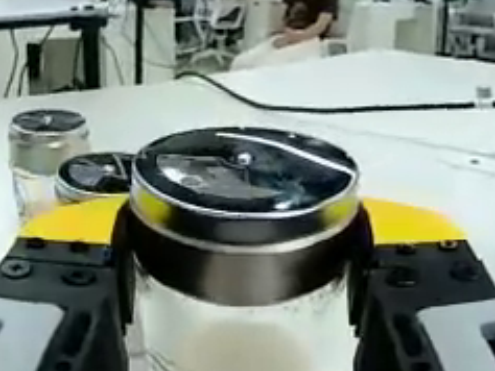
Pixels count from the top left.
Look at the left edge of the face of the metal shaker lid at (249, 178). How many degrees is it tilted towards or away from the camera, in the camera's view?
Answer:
Towards by 2 deg.
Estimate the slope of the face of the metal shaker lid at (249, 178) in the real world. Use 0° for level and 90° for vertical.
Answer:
5 deg.
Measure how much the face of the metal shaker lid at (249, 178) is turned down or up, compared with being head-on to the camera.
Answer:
Up by 60 deg.
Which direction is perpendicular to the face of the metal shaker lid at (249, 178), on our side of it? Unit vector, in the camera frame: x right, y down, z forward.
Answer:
[0.01, -0.86, -0.52]
